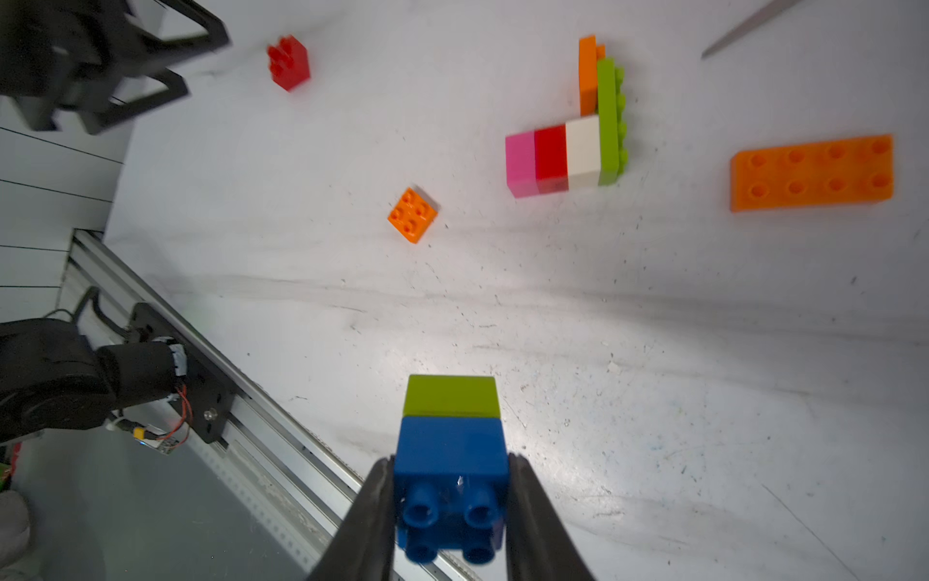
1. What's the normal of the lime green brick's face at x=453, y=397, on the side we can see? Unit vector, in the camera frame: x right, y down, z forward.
x=0.02, y=-0.91, z=-0.42
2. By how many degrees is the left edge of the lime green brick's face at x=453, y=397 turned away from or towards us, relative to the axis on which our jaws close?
0°
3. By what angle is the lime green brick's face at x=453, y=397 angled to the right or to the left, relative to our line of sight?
0°
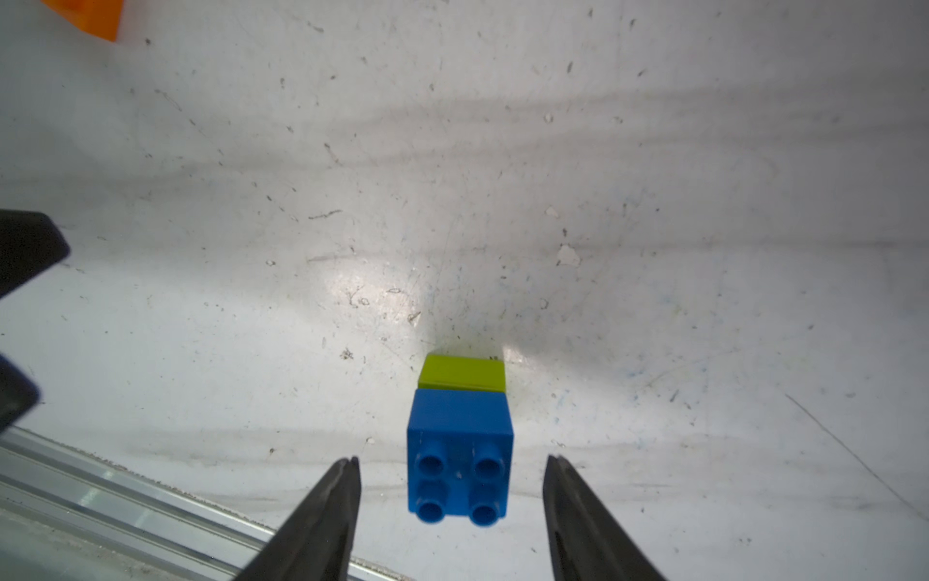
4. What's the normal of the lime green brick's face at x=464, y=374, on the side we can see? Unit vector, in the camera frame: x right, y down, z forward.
x=0.08, y=-0.94, z=-0.34
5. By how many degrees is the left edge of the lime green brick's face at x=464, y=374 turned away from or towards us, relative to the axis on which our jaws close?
4° towards
